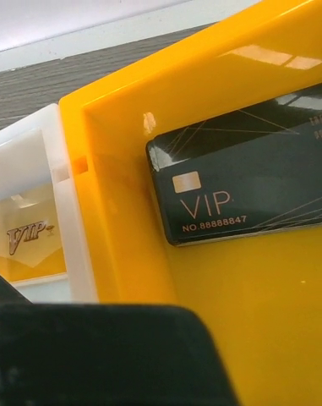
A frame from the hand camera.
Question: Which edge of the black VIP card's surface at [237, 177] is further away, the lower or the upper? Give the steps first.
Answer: Normal (right, down, forward): (-0.22, -0.15, -0.96)
Result: Upper

